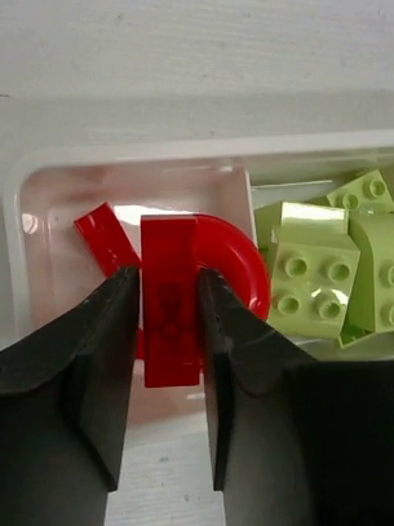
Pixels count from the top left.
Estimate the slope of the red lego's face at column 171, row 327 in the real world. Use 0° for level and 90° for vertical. 6°.
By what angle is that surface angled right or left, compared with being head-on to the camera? Right by 7°.
